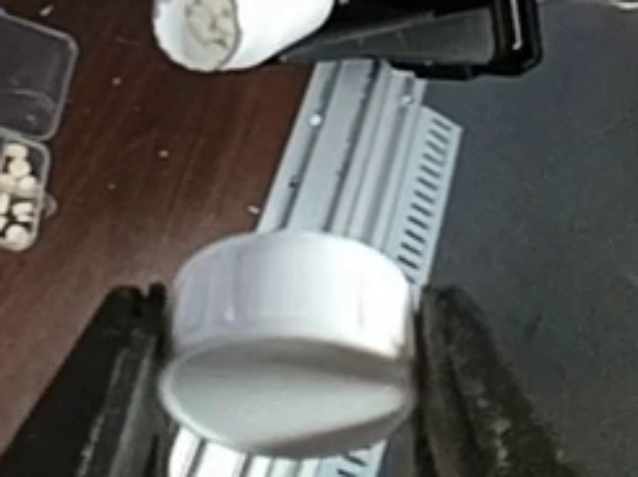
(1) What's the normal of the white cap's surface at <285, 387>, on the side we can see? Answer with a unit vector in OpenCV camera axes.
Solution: [-0.04, 0.75, -0.66]
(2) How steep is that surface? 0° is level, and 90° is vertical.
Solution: 72°
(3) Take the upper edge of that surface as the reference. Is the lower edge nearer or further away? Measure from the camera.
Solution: Further away
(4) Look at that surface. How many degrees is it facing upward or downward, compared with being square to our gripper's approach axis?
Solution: Down by 1°
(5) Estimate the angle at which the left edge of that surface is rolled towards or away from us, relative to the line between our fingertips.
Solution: Away by 4°
